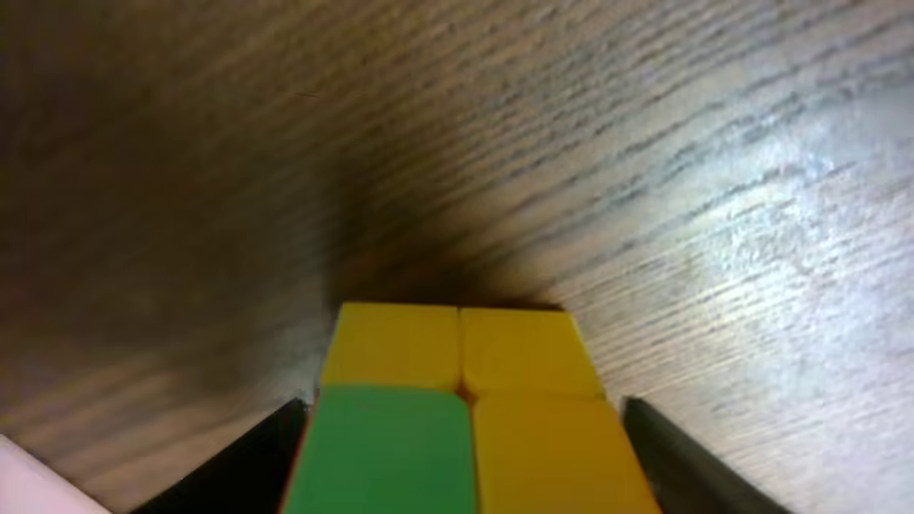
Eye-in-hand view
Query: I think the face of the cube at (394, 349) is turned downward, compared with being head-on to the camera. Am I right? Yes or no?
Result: No.
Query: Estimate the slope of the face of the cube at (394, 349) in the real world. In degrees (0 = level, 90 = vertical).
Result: 90 deg.
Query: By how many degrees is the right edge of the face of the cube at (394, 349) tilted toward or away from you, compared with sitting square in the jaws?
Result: 5 deg away from me.
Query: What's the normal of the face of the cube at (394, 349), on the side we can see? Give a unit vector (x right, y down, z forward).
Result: x=0.09, y=-0.87, z=-0.48
